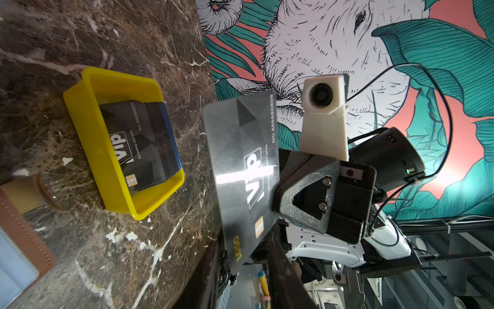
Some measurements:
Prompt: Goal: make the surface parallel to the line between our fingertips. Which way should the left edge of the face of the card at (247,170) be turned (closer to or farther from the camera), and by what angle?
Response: turn it farther from the camera by 47 deg

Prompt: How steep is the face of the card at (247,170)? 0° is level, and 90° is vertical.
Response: 33 deg

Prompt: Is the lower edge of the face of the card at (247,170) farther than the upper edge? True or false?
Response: true

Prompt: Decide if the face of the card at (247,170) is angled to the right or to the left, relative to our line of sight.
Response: right

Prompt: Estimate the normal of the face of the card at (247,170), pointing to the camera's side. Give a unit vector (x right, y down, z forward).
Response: x=0.76, y=0.16, z=-0.63

